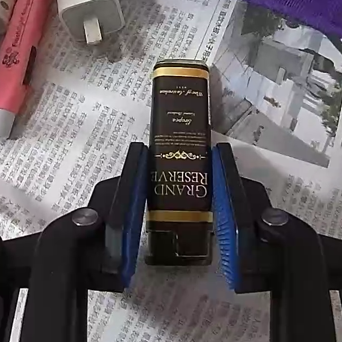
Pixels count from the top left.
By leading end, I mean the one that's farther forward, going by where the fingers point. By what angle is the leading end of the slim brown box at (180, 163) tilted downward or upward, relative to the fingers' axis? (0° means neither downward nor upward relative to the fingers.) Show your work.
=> Ends: upper (179, 59); lower (181, 265)
Axis, lower to upper (right, down, forward): (0.00, -0.98, 0.21)
Fingers: (0.02, -0.54, 0.84)
Result: 46 degrees upward
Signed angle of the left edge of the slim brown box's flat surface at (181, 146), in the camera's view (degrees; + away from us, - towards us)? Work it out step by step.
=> Normal (right, down, forward): (0.05, -0.22, -0.97)
Result: -5
